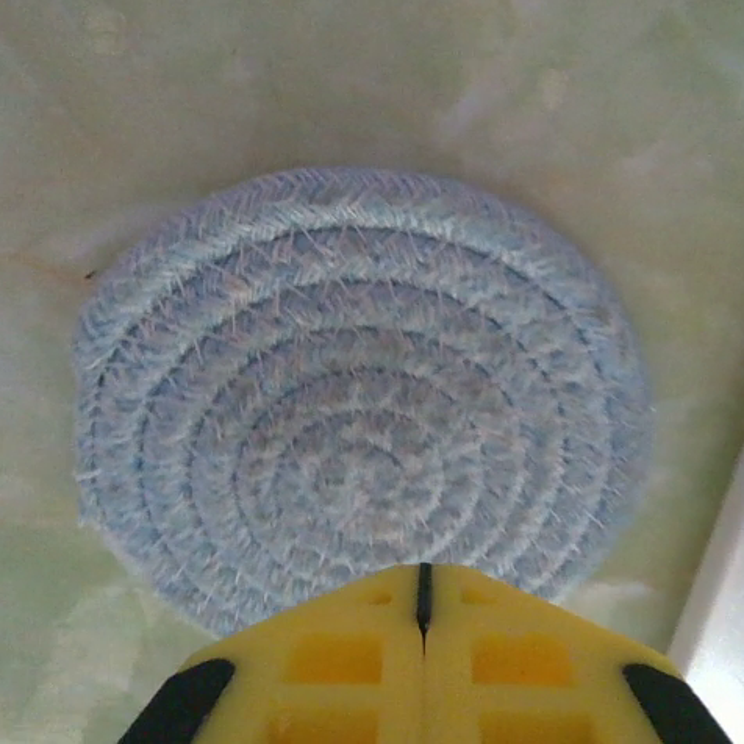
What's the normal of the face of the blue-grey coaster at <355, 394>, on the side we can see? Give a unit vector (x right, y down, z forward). (0.04, 0.45, -0.89)
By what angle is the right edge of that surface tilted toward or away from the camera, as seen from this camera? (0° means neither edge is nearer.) 1° away from the camera.
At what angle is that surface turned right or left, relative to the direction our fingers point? 7° right.
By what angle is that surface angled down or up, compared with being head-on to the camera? 29° down.
